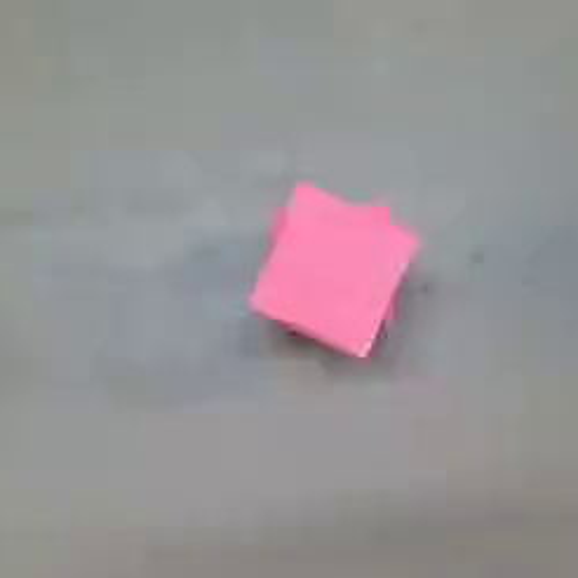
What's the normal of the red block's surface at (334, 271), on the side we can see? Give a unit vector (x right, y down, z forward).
[-0.05, -0.07, -1.00]
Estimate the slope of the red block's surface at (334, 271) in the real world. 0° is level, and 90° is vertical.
1 degree
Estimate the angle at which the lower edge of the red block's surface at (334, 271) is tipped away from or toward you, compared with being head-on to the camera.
5 degrees toward
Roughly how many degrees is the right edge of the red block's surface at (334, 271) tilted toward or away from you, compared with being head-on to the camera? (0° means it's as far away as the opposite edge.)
0 degrees
